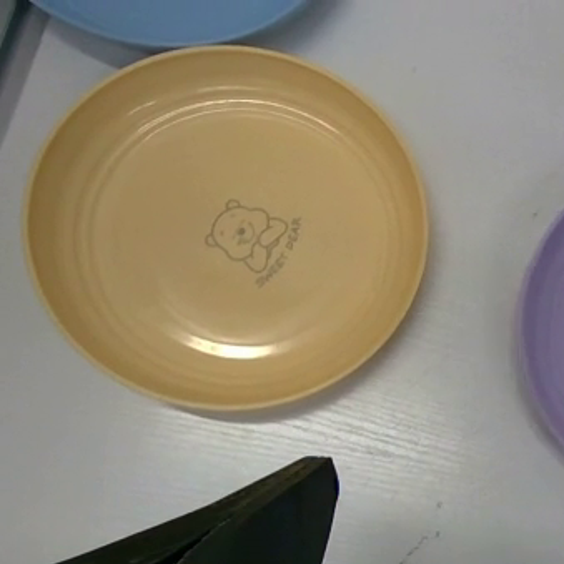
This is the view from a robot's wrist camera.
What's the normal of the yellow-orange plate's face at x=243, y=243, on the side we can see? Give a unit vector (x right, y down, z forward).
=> (-0.17, -0.29, -0.94)
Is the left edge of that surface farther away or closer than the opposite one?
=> farther away
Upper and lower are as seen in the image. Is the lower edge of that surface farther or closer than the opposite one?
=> closer
